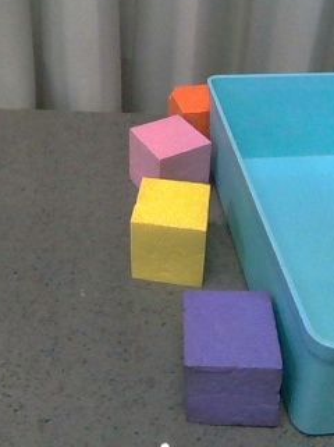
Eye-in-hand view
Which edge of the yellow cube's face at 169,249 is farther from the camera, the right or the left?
left

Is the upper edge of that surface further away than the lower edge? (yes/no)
no

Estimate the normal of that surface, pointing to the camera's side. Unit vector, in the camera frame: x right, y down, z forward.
x=-0.13, y=0.65, z=-0.75

